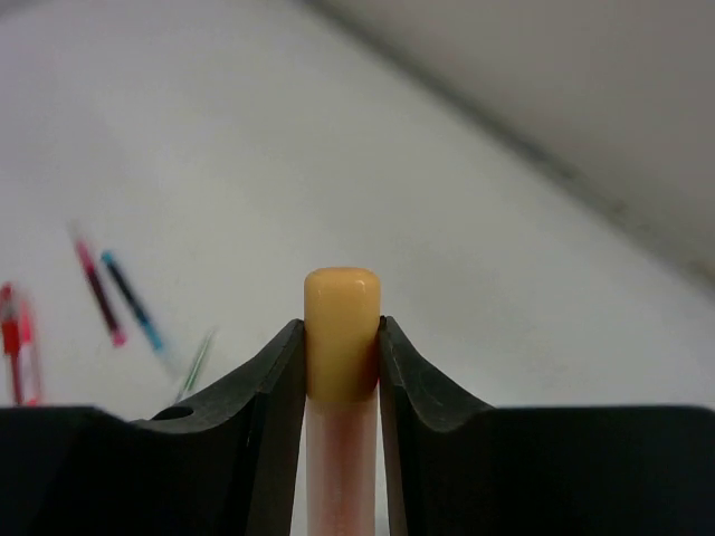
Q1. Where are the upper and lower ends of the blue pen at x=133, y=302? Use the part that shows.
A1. x=103, y=252 and x=162, y=350

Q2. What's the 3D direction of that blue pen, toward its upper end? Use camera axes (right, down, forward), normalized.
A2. x=-0.62, y=-0.71, z=0.35

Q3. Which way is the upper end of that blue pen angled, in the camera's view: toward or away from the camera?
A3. away

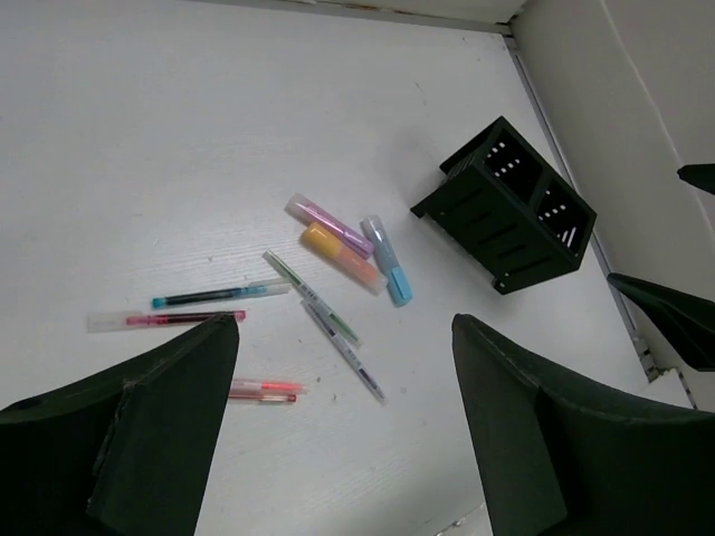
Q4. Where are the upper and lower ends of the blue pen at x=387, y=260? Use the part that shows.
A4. x=369, y=216 and x=406, y=304

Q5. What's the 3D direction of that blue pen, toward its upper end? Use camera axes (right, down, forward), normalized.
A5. x=-0.36, y=-0.91, z=0.21

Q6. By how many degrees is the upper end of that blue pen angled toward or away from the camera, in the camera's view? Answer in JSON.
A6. {"direction": "away", "degrees": 12}

